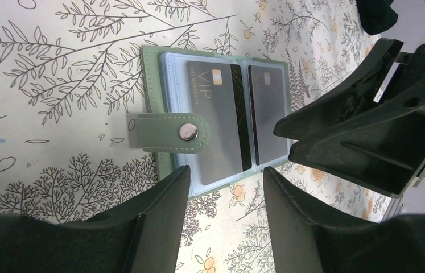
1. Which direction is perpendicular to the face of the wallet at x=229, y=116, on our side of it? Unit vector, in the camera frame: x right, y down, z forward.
x=0.65, y=-0.01, z=-0.76
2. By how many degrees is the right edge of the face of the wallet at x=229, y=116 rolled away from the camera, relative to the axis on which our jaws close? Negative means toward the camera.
45
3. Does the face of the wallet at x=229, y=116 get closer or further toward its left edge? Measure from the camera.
Closer.
